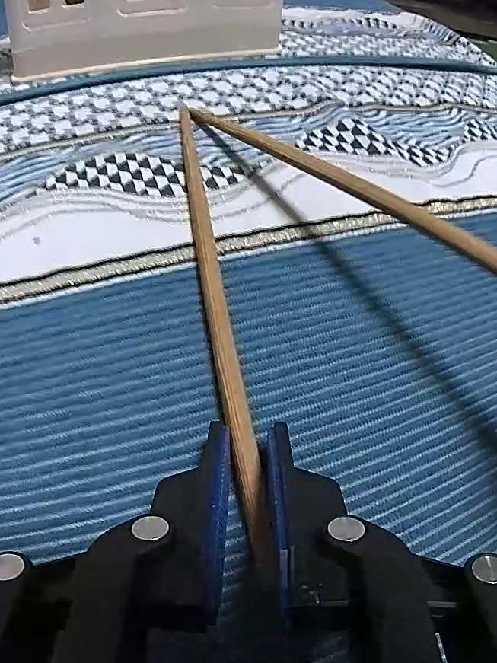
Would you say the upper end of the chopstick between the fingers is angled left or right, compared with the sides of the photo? Left.
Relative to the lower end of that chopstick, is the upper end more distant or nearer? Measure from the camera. More distant.
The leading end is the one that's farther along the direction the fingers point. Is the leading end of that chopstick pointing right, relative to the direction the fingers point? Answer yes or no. No.
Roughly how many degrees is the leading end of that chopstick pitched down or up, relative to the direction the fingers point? 38° up.
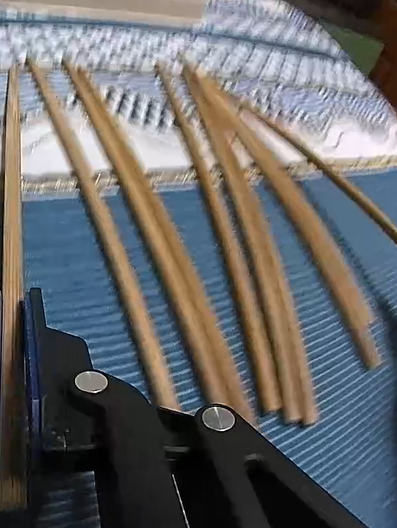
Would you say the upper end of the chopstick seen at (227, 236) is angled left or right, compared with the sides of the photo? Left.
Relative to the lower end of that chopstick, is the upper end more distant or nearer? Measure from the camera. More distant.
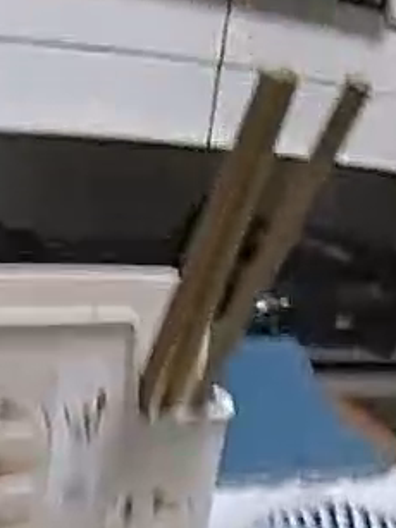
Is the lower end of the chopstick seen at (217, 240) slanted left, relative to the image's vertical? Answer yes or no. Yes.
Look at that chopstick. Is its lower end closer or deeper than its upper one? Deeper.
